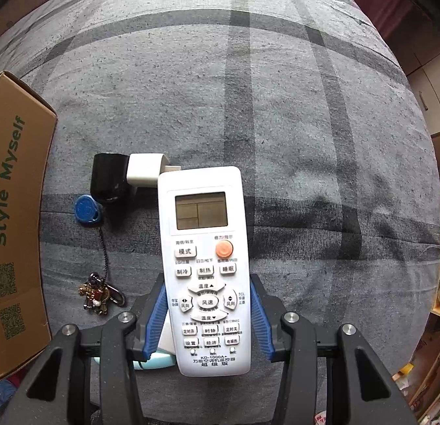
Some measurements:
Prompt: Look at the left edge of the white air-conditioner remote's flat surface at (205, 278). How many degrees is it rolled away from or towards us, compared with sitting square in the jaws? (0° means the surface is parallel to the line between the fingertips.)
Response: 7° away from us.

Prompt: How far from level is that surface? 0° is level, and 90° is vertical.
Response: 6°.

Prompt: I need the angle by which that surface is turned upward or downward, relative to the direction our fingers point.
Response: 18° upward.

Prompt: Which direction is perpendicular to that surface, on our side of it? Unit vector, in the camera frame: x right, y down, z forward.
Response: x=-0.06, y=-0.12, z=-0.99

